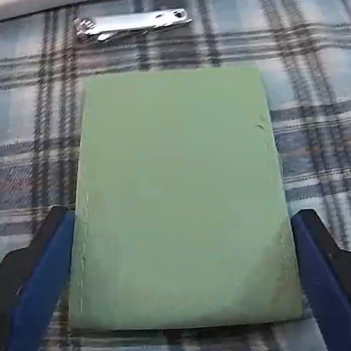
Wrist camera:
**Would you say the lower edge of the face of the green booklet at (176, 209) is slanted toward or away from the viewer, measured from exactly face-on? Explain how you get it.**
Normal (right, down, forward): [-0.03, -0.40, -0.92]
Result: toward

